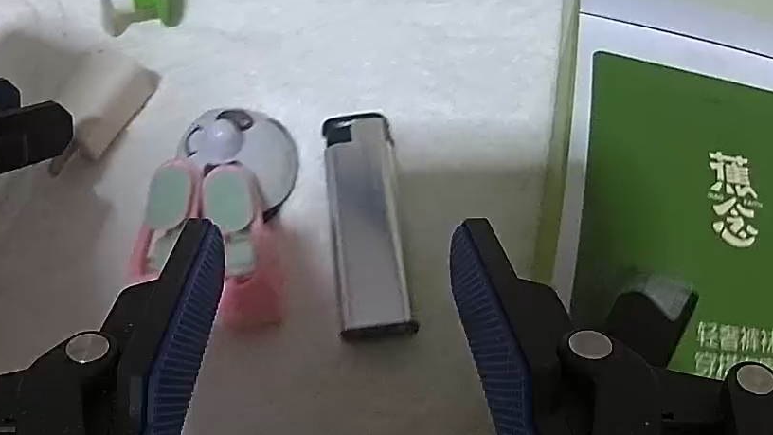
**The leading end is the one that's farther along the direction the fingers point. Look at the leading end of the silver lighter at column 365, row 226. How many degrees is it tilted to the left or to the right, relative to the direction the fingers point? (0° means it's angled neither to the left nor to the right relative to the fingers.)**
to the left by 4°

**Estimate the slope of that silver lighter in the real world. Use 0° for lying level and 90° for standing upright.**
1°

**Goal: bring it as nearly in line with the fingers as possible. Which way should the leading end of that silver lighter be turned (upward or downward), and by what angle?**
turn it downward by 33°

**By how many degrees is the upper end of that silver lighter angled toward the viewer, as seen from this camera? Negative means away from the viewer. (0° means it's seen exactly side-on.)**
-29

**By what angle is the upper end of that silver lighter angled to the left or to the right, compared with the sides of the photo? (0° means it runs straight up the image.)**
to the left by 6°

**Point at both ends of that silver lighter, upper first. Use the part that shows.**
column 353, row 114 and column 377, row 337

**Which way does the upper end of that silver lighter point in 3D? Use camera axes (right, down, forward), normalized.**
[-0.12, -0.87, 0.48]

